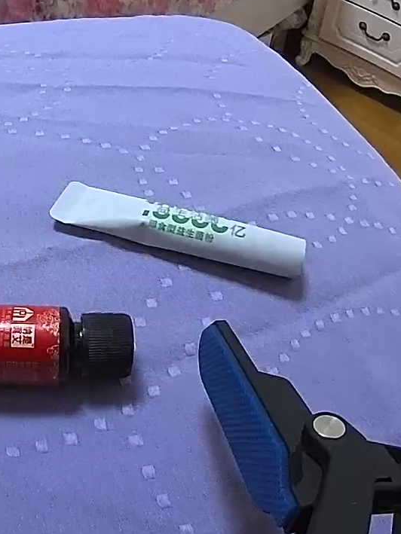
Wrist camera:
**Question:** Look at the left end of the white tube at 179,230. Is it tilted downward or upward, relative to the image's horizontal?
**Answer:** upward

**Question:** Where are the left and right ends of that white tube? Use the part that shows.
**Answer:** 52,200 and 305,260

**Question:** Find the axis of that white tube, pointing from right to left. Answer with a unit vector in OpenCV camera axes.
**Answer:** (-0.97, -0.25, 0.06)

